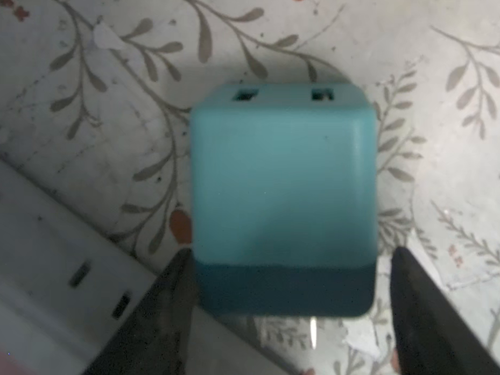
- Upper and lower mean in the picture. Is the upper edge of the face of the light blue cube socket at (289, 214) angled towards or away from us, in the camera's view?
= Towards.
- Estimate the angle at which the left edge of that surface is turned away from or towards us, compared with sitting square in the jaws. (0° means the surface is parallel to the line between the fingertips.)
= Away by 4 degrees.
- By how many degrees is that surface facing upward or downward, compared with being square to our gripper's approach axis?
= Up by 19 degrees.
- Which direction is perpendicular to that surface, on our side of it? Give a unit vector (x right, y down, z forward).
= x=-0.16, y=0.42, z=-0.89
